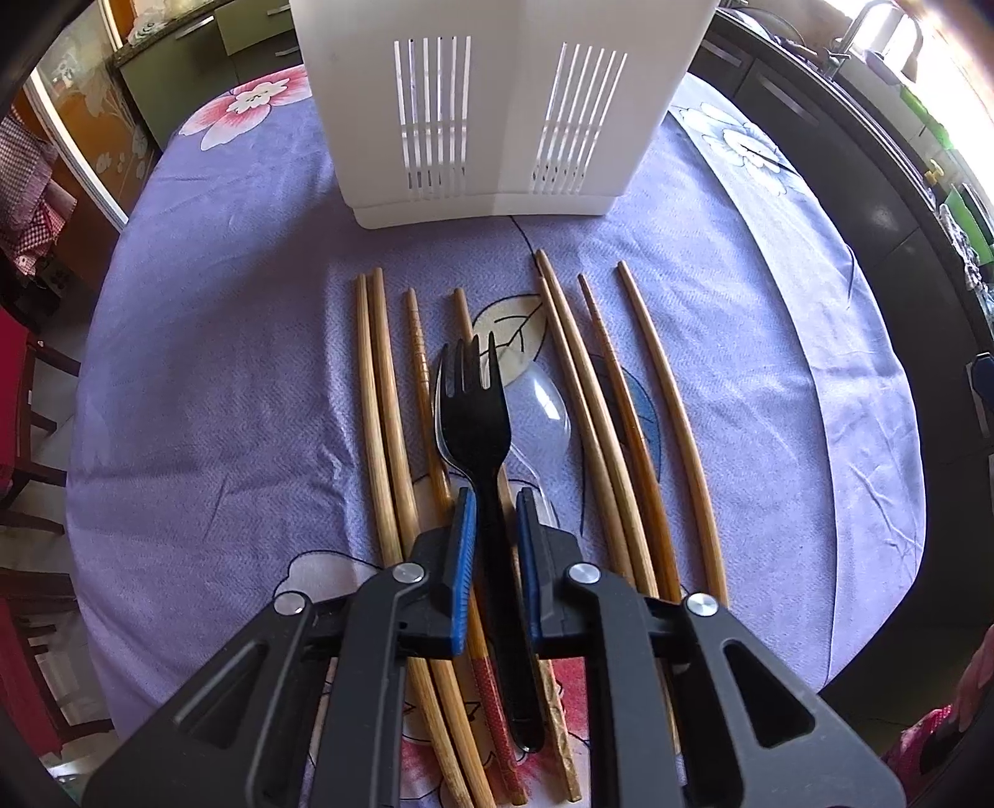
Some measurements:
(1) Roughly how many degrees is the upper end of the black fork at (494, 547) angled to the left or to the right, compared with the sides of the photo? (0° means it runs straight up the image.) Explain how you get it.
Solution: Ends: upper (464, 336); lower (528, 751)
Result: To the left by 9°.
